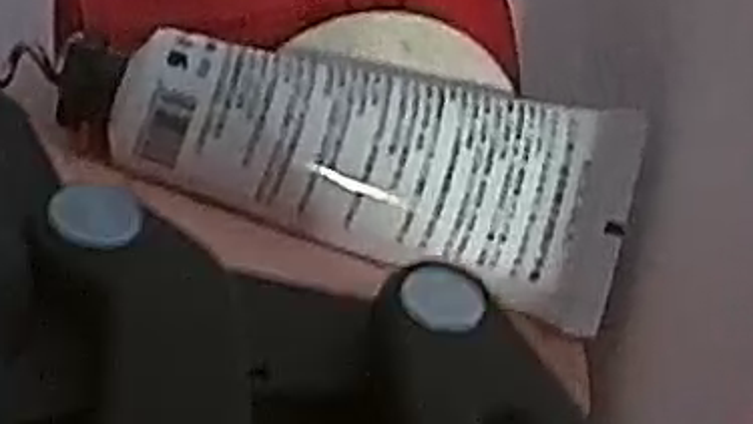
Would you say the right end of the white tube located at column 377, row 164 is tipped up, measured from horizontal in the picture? nope
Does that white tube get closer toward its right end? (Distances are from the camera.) nope
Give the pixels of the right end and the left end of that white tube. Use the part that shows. column 632, row 232 and column 119, row 86
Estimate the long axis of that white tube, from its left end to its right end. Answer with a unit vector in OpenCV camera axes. (0.93, 0.30, 0.22)
